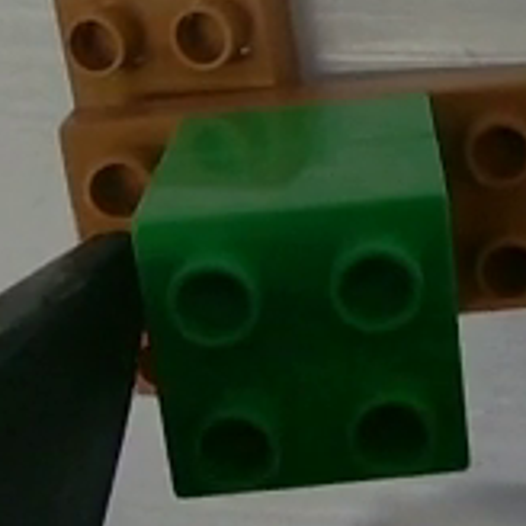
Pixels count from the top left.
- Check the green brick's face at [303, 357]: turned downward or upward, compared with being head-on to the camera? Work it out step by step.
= Normal (right, down, forward): x=-0.13, y=0.31, z=-0.94
Result: Downward.
